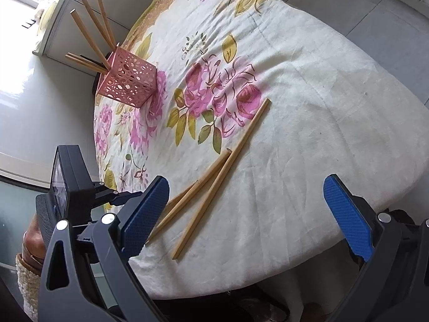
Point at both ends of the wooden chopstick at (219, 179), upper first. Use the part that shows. (267, 98) and (172, 259)
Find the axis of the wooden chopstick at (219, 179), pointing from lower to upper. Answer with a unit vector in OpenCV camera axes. (0.48, -0.83, -0.29)
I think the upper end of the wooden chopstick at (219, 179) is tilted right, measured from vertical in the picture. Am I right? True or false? true
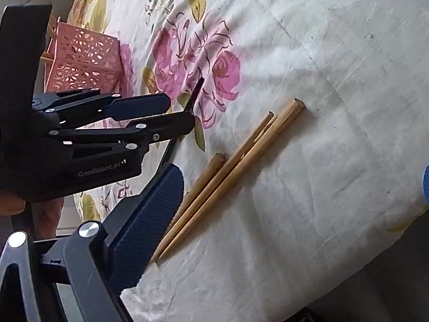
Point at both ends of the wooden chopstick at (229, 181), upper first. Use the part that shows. (301, 101) and (158, 259)
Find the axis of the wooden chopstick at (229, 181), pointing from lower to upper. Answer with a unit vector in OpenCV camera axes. (0.48, -0.60, -0.64)
